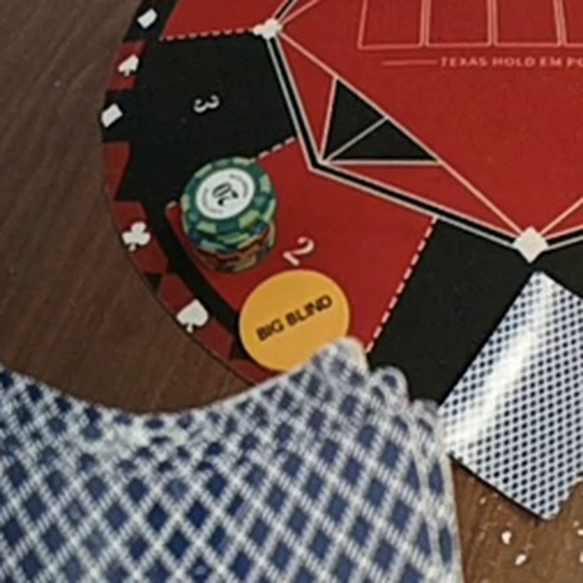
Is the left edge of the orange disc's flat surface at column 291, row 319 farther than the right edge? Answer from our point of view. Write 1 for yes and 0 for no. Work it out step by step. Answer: Normal (right, down, forward): x=-0.24, y=-0.49, z=-0.84
Result: 1
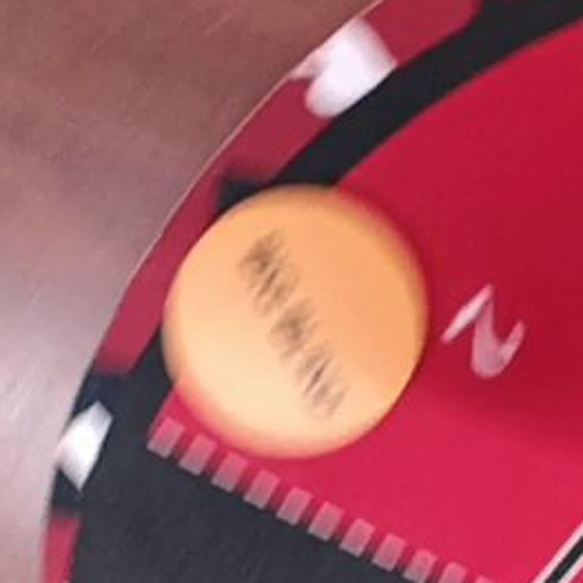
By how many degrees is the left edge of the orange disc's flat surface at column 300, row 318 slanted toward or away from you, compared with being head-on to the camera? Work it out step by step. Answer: Normal (right, down, forward): x=-0.13, y=0.20, z=-0.97
Result: 7 degrees away
